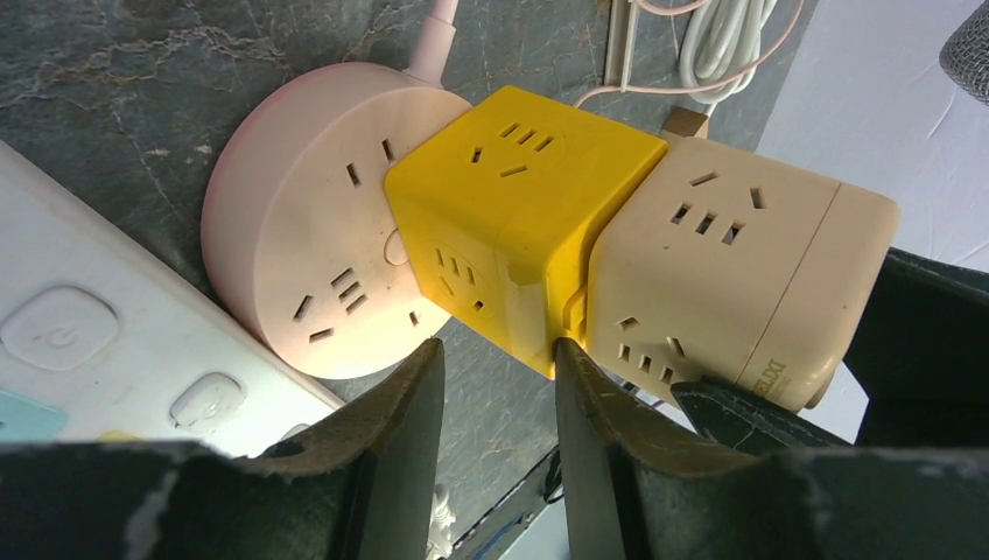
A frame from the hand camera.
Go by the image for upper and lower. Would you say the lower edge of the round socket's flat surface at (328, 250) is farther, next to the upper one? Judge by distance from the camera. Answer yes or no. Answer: yes
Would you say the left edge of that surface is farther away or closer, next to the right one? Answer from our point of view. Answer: closer
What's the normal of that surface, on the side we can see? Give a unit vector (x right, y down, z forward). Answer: [0.76, 0.42, -0.49]
